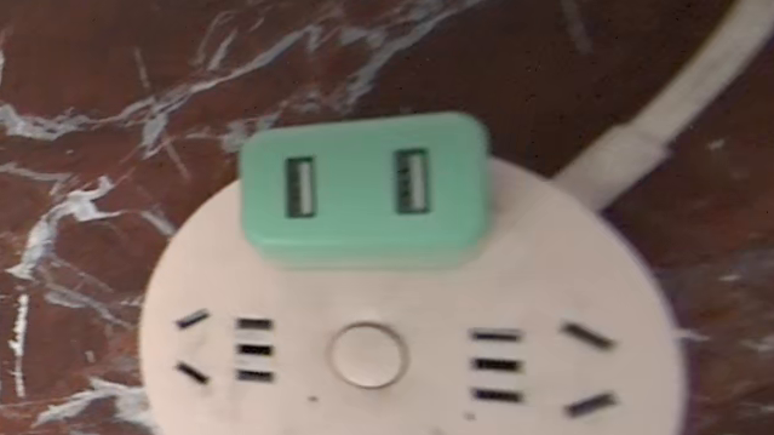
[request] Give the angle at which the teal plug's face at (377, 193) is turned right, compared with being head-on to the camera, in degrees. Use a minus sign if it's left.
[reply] -1
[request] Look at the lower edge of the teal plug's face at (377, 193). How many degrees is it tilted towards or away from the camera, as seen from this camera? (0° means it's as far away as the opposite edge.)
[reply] 7 degrees towards.
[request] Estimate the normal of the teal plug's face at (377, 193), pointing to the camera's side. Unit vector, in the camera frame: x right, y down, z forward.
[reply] x=-0.02, y=-0.10, z=-1.00
